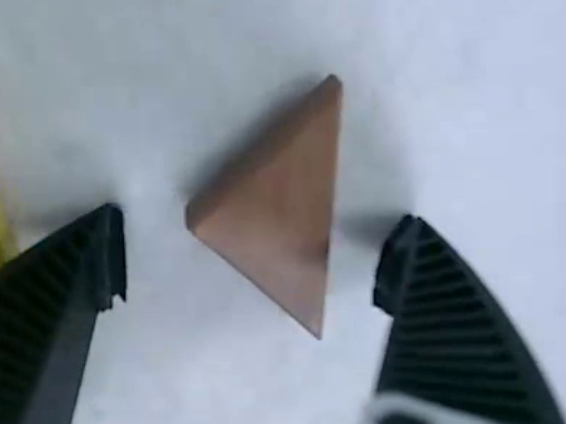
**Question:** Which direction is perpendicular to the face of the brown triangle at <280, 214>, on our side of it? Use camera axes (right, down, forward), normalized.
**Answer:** x=0.25, y=0.50, z=-0.83

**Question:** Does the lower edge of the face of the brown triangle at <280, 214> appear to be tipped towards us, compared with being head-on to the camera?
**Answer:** No

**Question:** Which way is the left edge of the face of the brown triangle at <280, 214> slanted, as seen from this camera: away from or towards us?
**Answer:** Towards

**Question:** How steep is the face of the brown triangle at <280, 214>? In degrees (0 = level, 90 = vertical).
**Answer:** 5 deg

